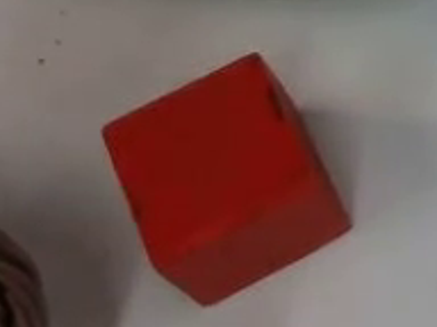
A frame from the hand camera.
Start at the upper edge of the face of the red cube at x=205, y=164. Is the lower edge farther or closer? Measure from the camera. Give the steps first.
Normal (right, down, forward): [-0.30, -0.34, -0.89]
Result: Closer
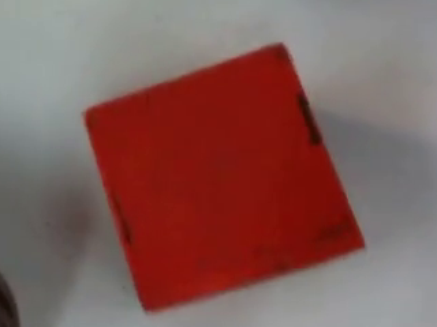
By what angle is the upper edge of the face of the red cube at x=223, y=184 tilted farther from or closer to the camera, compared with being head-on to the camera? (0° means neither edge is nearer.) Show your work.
Normal (right, down, forward): [0.02, -0.20, -0.98]
Result: Farther by 10°
